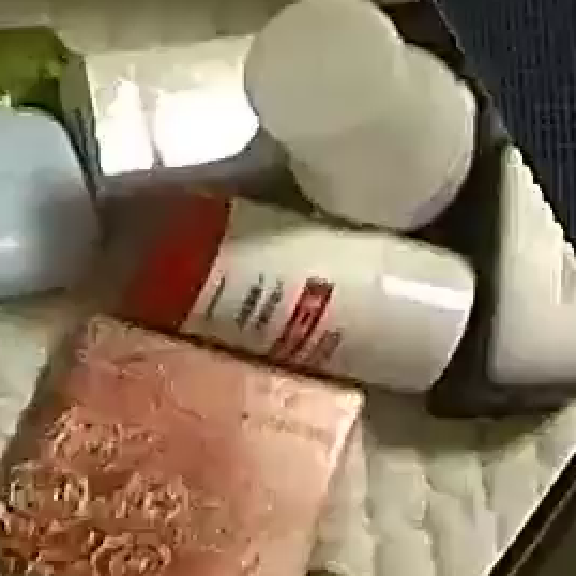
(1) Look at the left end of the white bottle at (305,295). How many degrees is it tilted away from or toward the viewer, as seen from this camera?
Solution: 12° toward
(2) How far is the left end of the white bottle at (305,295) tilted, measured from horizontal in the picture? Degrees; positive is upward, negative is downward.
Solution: 16
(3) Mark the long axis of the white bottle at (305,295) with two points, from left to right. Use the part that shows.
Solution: (147,244) and (465,337)
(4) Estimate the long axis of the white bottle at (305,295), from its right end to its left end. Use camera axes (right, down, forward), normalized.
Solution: (-0.92, -0.34, -0.19)
